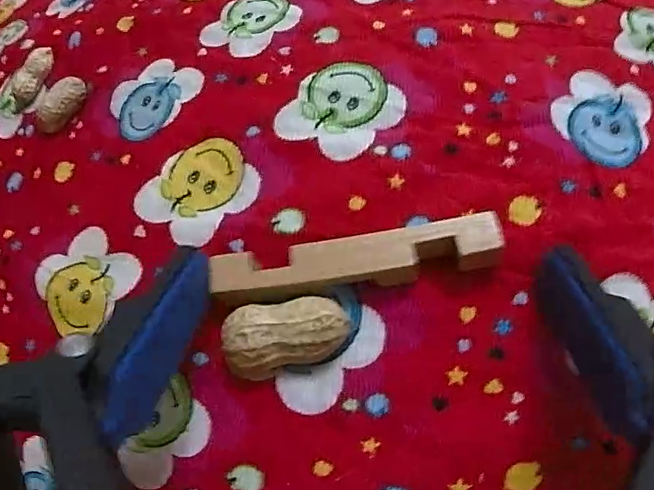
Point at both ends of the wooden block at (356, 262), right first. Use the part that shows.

(501, 224) and (210, 290)

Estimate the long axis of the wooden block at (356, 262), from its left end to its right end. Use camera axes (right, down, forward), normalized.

[0.97, -0.22, -0.09]

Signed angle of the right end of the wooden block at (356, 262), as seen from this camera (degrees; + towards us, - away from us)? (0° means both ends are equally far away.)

2

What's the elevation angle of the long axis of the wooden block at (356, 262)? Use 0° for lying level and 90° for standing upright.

1°.

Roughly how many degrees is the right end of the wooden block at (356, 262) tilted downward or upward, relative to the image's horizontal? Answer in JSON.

{"direction": "up", "degrees": 13}

